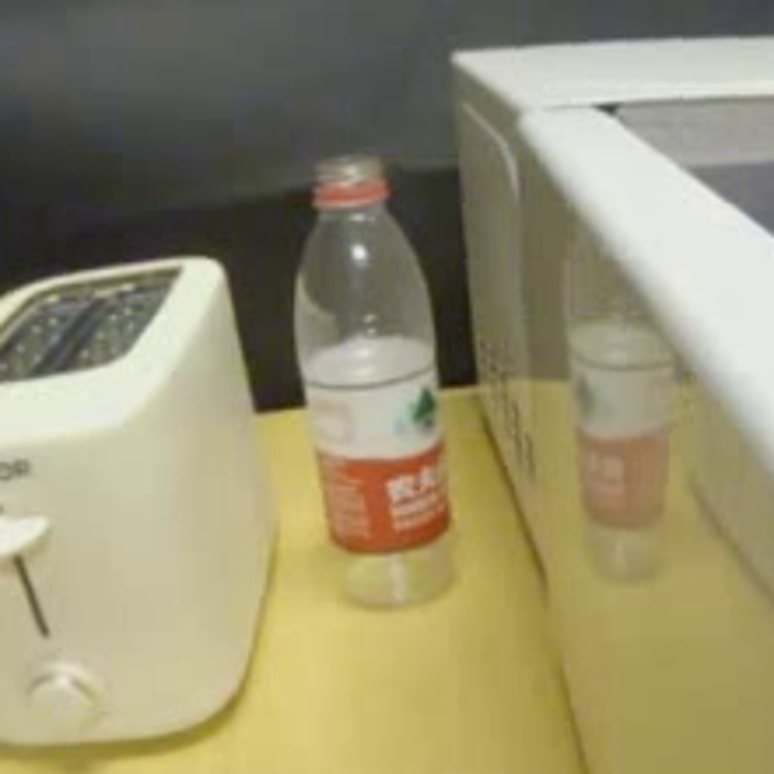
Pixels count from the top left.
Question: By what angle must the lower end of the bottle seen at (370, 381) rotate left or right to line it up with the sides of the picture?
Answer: Turn it left by 6 degrees

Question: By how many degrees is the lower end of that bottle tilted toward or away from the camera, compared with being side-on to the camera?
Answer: Away from the camera by 11 degrees

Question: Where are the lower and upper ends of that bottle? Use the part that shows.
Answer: (397, 606) and (352, 155)

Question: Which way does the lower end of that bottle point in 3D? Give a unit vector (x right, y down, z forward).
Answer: x=0.09, y=0.98, z=0.18

